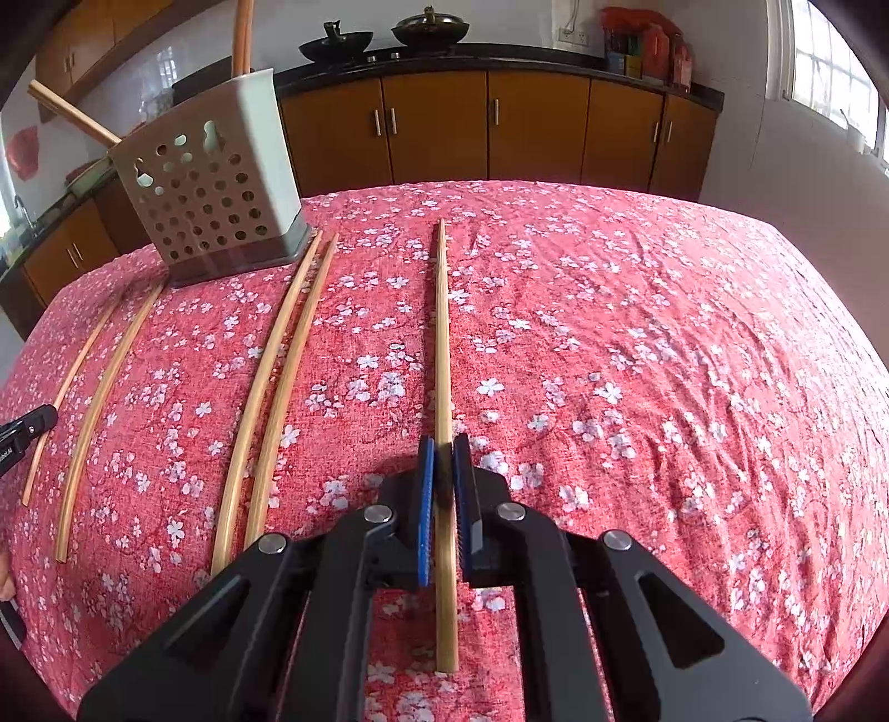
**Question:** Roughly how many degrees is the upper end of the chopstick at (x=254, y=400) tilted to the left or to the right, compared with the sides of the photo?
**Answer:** 16 deg right

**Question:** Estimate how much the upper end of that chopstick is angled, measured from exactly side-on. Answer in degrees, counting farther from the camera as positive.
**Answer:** 39

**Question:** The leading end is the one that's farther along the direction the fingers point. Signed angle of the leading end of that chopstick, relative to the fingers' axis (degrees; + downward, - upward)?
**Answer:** -35

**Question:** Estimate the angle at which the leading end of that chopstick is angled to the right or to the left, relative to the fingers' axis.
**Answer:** 3 deg left

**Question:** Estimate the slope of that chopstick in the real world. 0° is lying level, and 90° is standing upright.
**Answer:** 0 deg

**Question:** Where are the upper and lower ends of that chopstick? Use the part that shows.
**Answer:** (x=321, y=230) and (x=220, y=576)

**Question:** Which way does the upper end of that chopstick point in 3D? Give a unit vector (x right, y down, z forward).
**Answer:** [-0.05, -0.77, 0.64]

